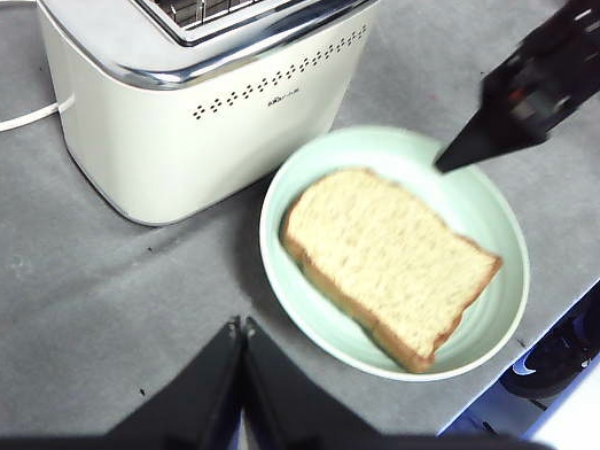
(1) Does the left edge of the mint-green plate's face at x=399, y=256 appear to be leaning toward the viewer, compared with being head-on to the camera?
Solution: Yes.
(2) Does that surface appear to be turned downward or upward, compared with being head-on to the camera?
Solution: Upward.
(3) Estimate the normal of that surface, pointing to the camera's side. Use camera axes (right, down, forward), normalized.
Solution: [0.15, -0.45, -0.88]
